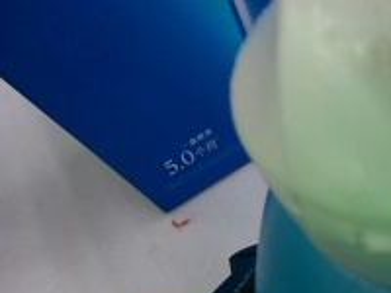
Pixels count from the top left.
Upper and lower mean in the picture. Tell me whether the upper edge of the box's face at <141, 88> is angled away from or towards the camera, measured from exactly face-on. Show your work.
Normal (right, down, forward): [0.32, 0.56, -0.76]
Result: Towards.
